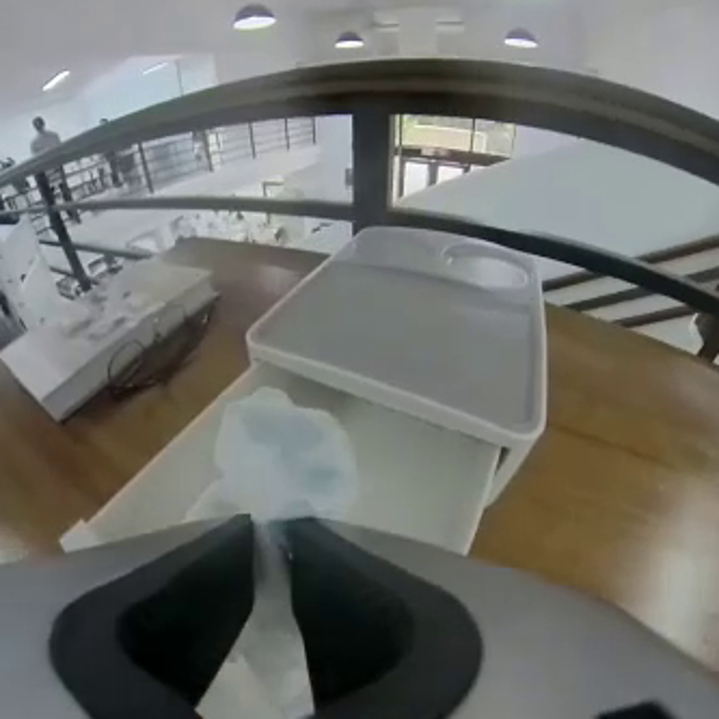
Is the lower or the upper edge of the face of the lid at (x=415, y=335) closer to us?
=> the lower edge
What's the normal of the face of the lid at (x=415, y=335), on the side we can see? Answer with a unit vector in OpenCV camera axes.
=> x=0.05, y=-0.74, z=-0.67
